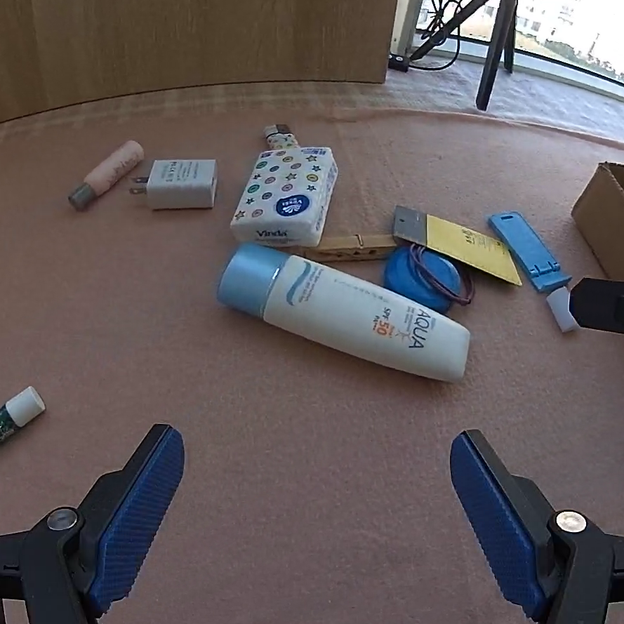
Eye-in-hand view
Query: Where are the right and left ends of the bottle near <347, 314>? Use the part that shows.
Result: <468, 361> and <225, 267>
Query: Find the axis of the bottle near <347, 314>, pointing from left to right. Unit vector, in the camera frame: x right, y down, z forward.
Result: x=0.93, y=0.36, z=-0.05
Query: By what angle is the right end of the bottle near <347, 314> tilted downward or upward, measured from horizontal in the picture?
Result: down by 21 degrees
